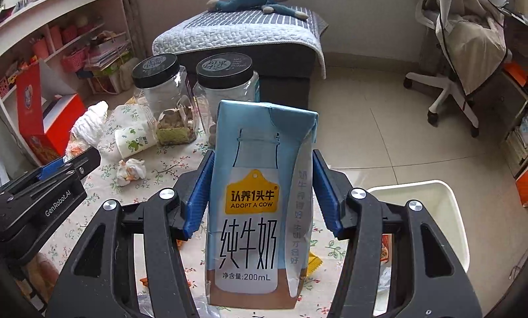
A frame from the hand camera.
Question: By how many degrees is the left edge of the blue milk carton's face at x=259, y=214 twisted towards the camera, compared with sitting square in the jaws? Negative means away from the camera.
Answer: 13

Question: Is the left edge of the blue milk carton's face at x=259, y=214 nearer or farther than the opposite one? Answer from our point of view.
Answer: Nearer.

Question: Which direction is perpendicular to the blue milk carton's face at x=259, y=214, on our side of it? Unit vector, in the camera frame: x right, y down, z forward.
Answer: x=0.22, y=-0.10, z=-0.97

